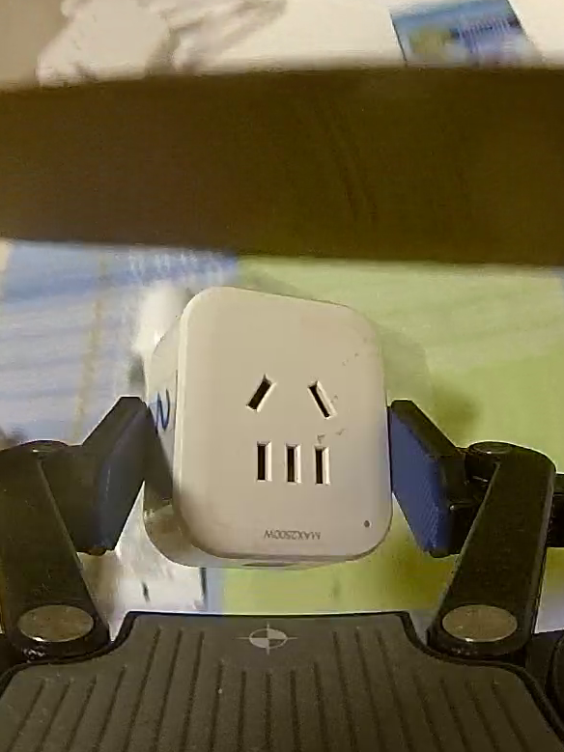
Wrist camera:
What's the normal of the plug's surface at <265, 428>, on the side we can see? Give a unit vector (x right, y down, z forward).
x=0.28, y=-0.36, z=-0.89

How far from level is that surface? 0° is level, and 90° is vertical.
32 degrees

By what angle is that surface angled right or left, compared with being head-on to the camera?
Right by 16 degrees

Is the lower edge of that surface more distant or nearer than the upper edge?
Nearer

